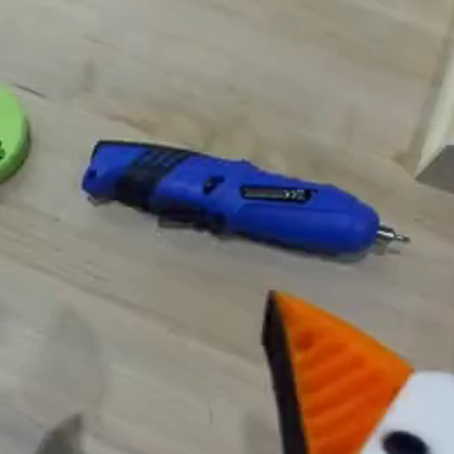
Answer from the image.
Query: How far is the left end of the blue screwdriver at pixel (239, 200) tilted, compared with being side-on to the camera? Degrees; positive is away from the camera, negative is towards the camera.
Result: -3
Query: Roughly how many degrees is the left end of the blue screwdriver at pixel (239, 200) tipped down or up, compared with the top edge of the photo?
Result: up by 14 degrees
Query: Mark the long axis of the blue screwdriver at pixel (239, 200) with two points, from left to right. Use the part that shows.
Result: (87, 161) and (407, 243)
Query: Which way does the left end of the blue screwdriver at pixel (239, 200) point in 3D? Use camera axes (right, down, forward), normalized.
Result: x=-0.96, y=-0.27, z=-0.04
